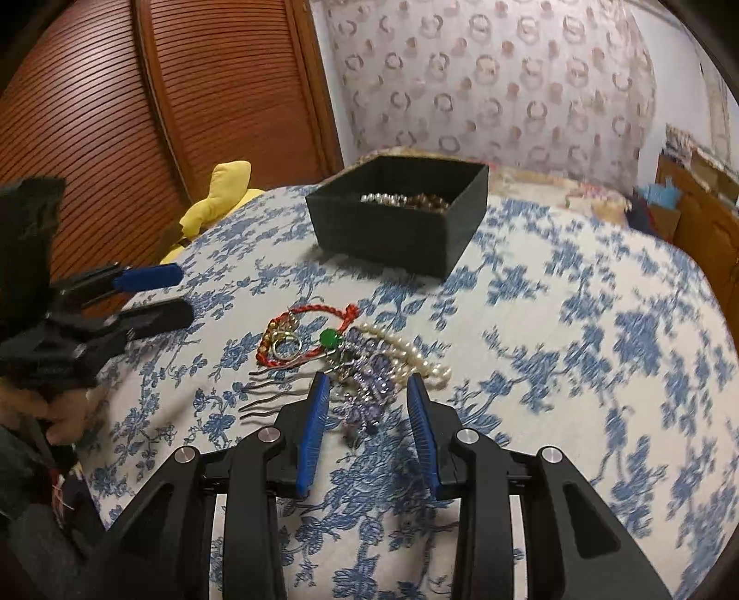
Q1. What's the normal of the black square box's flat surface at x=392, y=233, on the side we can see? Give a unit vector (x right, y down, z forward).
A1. [-0.54, 0.65, -0.54]

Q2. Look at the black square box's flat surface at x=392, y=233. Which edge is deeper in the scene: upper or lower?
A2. the lower edge

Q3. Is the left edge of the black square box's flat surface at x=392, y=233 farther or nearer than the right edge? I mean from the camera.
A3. farther

